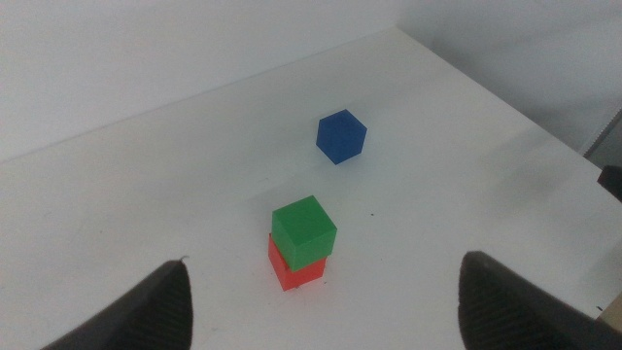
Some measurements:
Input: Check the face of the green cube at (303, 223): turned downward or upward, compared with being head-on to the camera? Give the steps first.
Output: Normal (right, down, forward): (0.07, -0.58, -0.81)
Result: Upward
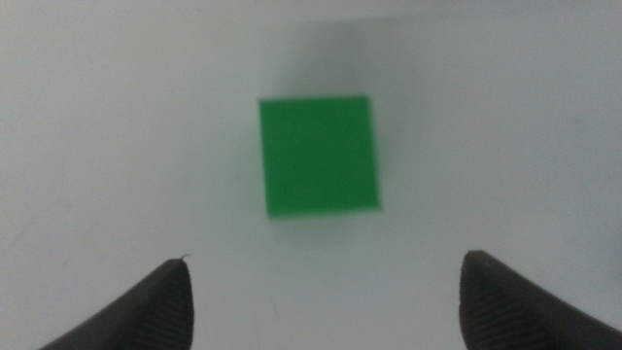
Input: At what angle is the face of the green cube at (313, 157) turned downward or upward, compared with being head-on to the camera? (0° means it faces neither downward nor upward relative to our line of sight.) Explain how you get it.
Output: Normal (right, down, forward): (0.07, -0.06, -1.00)
Result: Upward by 6 degrees
